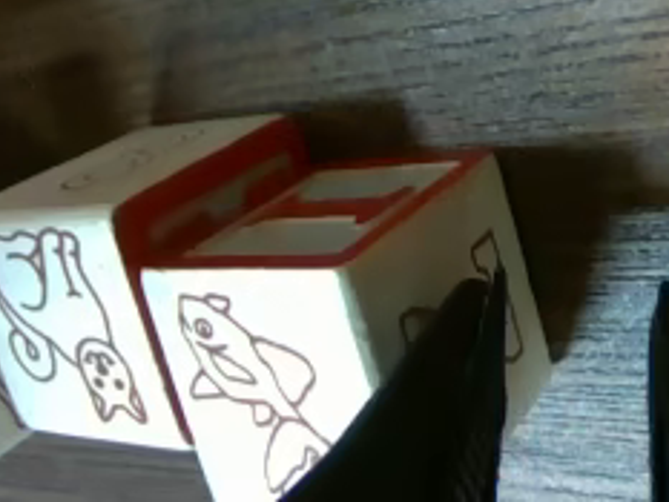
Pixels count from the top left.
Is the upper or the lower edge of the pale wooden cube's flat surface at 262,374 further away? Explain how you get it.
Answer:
Normal (right, down, forward): [-0.58, 0.40, -0.70]
Result: The lower edge
